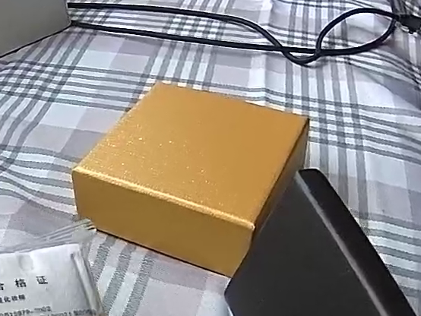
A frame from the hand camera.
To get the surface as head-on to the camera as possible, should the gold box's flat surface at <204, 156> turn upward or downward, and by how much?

turn it 52° downward

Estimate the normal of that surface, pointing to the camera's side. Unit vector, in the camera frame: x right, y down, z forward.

(0.00, -0.78, -0.62)

